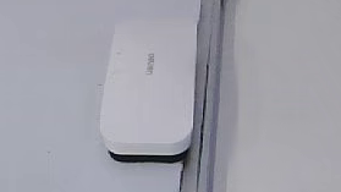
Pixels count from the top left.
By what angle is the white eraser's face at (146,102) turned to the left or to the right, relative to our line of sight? 5° to the left
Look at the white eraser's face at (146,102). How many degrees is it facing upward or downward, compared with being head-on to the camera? 45° upward
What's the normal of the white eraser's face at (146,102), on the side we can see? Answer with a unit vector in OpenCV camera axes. x=-0.03, y=-0.71, z=-0.71
